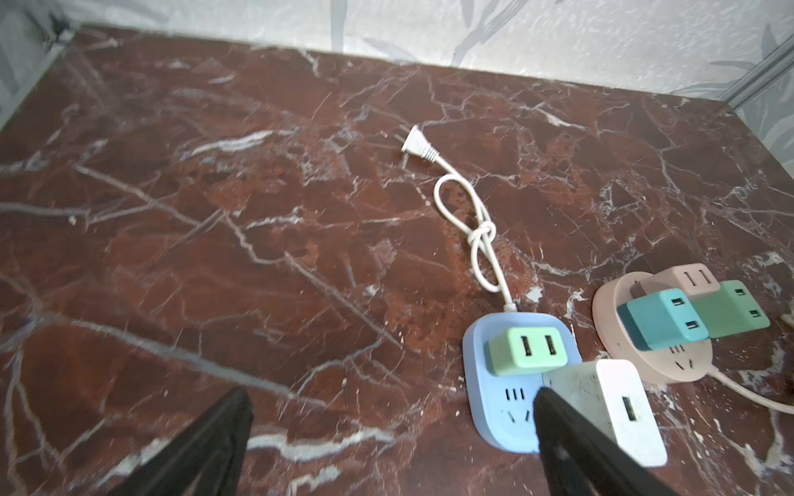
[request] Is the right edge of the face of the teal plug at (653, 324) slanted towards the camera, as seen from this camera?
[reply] yes
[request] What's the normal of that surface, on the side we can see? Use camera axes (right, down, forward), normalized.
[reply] x=-0.97, y=0.11, z=-0.23
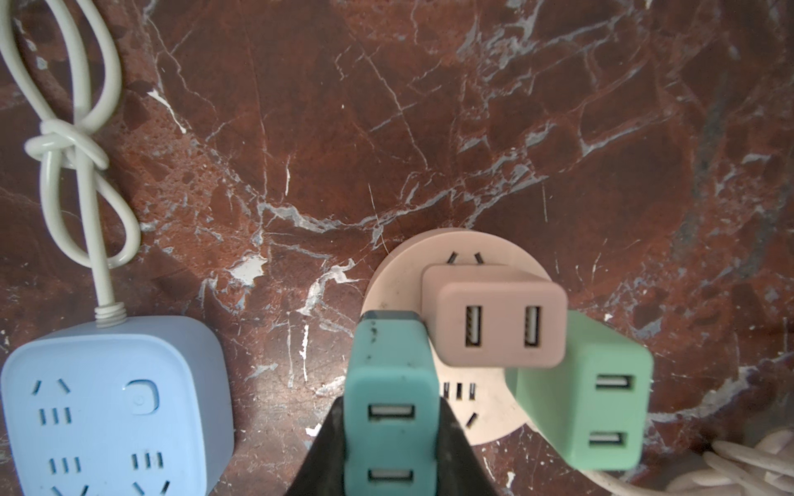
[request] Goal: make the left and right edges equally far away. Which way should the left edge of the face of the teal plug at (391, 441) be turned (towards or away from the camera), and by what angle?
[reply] turn it 1 degree towards the camera
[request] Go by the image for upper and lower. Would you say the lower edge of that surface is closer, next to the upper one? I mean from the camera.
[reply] no
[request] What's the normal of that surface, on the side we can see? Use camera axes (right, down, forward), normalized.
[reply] x=0.01, y=0.13, z=-0.99
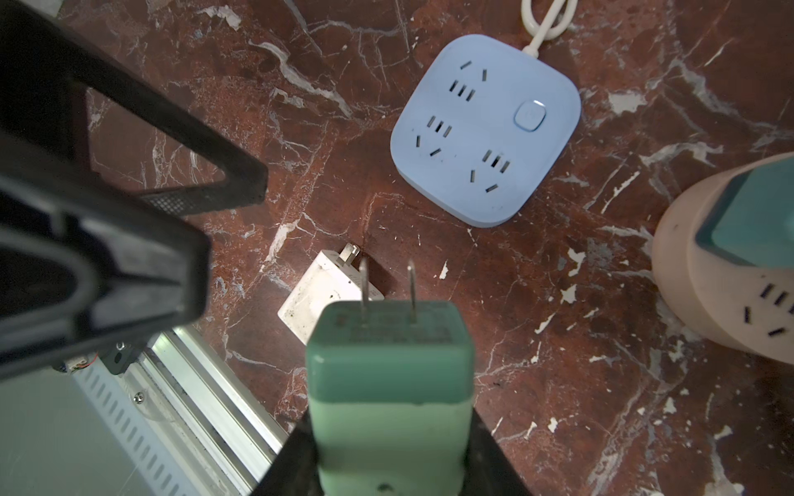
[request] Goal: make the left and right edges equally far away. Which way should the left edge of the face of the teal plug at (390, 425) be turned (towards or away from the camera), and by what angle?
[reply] turn it 2 degrees towards the camera
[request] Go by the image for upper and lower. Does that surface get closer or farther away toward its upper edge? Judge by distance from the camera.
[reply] closer
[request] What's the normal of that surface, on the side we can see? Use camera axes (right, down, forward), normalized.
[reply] x=0.00, y=0.28, z=-0.96
